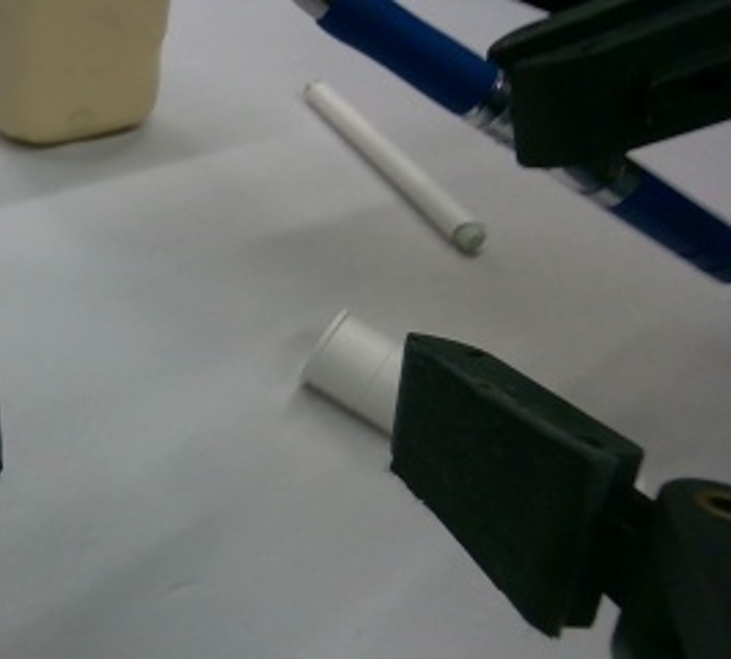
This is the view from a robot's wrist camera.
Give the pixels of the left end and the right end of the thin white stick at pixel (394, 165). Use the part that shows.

(309, 86) and (481, 247)

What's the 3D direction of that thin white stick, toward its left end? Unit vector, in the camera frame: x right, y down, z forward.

[-0.49, -0.70, 0.51]

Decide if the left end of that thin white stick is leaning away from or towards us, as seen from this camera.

away

